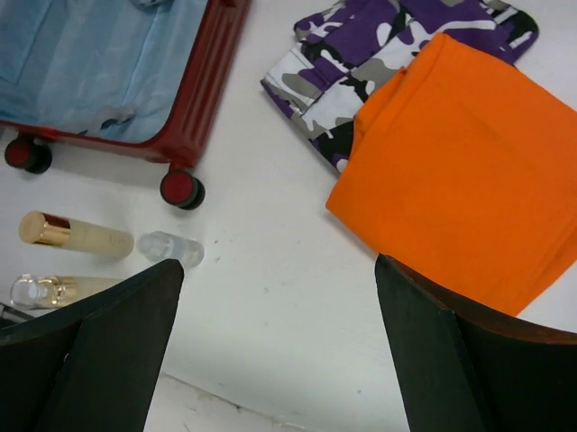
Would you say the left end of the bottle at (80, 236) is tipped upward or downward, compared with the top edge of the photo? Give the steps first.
Ends: left (20, 225); right (132, 247)
Result: upward
